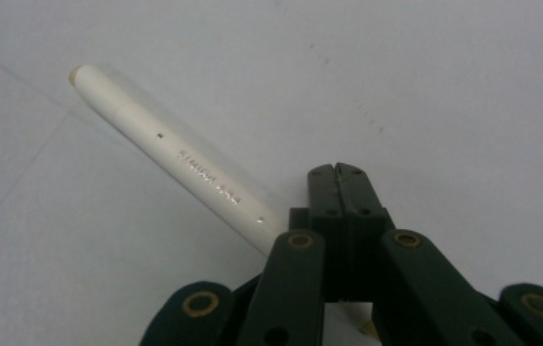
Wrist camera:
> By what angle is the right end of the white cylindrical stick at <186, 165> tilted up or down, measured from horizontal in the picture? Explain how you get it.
Ends: right <278, 241>; left <72, 70>
Result: 39 degrees down
